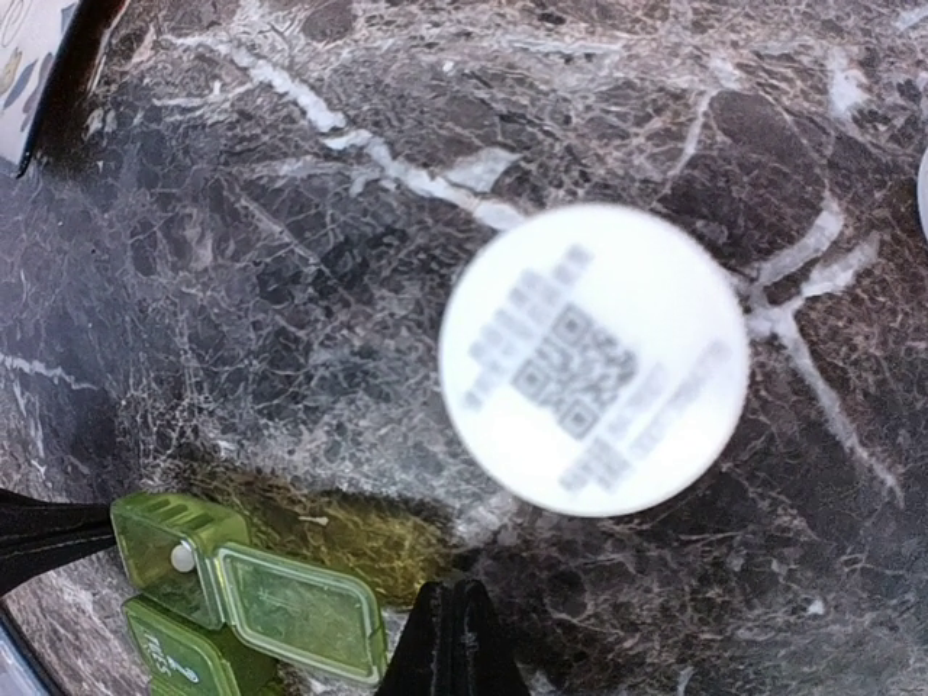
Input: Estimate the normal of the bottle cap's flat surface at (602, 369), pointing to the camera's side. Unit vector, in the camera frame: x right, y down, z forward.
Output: (-0.39, 0.08, -0.92)
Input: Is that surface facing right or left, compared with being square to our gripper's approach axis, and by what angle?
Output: 25 degrees left
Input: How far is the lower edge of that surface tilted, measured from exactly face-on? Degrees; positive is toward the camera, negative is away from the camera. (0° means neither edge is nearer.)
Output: -7
